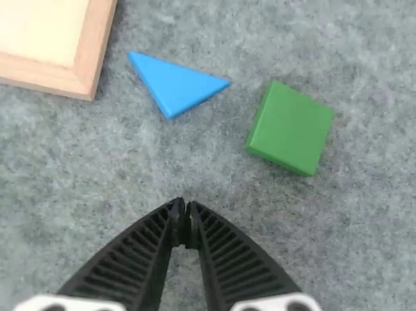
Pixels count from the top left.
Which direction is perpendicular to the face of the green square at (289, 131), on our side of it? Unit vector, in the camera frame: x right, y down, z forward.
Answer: (0.20, -0.13, -0.97)
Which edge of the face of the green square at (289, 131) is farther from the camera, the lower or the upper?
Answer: the upper edge
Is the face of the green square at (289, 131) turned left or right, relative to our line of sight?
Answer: right
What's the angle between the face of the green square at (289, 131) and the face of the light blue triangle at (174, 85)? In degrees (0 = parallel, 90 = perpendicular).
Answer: 1°
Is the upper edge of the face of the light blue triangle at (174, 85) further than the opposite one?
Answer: yes
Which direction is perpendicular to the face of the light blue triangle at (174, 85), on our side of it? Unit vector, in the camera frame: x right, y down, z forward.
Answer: (0.22, -0.14, -0.96)
